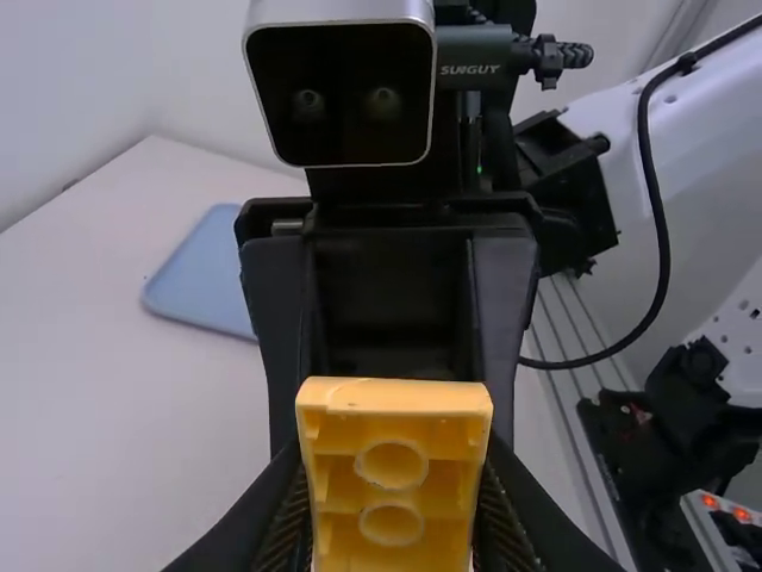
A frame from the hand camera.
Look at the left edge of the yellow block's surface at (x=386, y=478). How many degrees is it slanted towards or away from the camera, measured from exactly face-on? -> 2° away from the camera
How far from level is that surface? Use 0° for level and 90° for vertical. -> 80°
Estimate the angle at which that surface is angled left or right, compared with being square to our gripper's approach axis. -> 1° left
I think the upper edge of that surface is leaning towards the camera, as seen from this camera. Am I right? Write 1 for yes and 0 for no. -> 1
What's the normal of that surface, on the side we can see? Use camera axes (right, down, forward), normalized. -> (-0.03, 0.40, -0.92)
